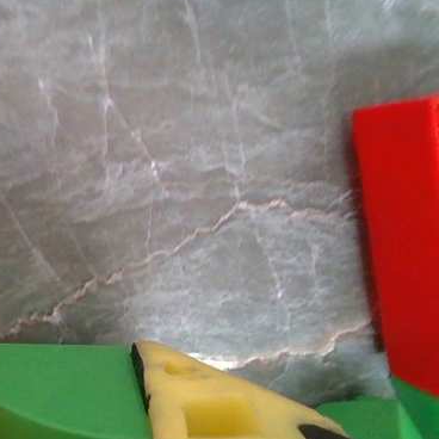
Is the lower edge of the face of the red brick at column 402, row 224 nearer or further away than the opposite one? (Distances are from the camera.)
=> Further away.
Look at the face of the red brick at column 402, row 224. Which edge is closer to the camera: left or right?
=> The right edge.
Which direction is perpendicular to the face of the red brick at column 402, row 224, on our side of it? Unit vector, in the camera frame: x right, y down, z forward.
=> (-0.85, 0.22, -0.47)
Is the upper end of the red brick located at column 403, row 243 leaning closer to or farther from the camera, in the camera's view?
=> Closer to the camera.
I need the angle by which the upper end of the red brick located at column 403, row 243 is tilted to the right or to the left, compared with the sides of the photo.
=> To the left by 4°.
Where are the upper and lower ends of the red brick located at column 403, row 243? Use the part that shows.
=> column 395, row 101 and column 413, row 393
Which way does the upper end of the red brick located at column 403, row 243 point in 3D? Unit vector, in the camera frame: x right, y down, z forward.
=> (-0.11, -0.96, -0.24)
